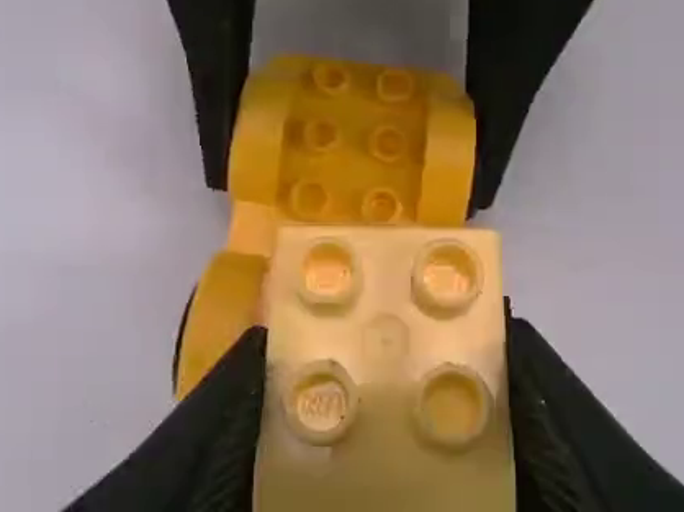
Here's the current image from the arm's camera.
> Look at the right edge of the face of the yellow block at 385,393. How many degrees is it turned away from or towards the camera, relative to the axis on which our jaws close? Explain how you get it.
Normal (right, down, forward): [-0.08, -0.19, -0.98]
Line between the fingertips: [1.00, 0.00, -0.07]
Result: 0 degrees
